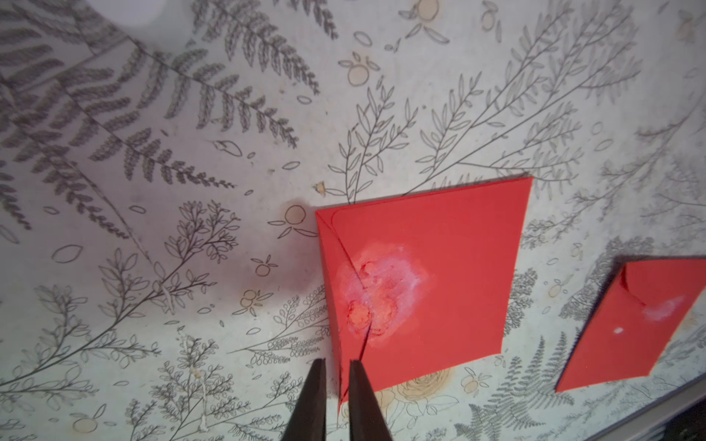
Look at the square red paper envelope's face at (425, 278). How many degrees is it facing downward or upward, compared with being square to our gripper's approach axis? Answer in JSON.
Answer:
{"direction": "up", "degrees": 7}
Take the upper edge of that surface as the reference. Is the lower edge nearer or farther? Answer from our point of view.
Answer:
Farther
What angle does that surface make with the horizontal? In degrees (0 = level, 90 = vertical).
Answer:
1°
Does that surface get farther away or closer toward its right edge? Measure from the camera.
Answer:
Farther away
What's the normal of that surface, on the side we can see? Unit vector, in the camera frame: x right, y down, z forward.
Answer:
[0.27, 0.30, -0.91]
